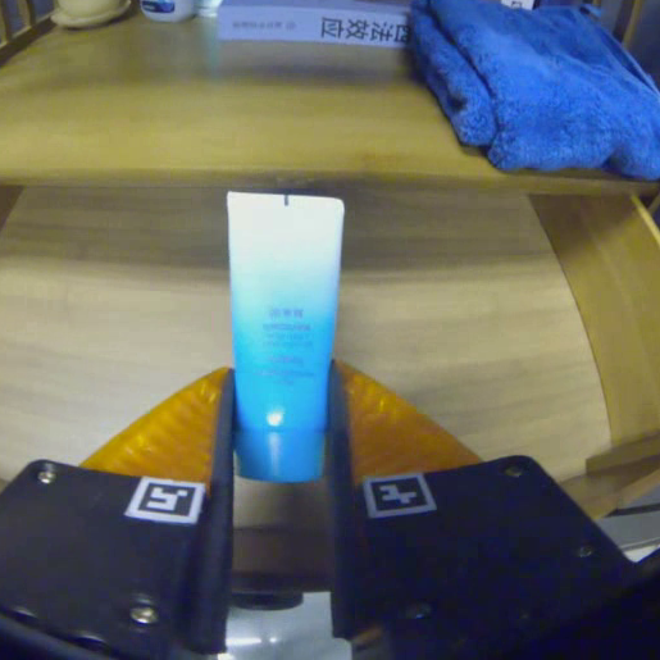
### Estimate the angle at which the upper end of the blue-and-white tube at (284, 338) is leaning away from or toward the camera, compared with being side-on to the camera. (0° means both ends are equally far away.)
15 deg toward

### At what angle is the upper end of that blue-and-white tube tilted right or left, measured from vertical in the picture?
1 deg left

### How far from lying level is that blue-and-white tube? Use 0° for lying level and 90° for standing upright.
33 deg

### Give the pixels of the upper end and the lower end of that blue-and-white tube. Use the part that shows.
(282, 191) and (286, 483)

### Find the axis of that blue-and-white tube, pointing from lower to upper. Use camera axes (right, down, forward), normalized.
[-0.01, -0.98, -0.19]

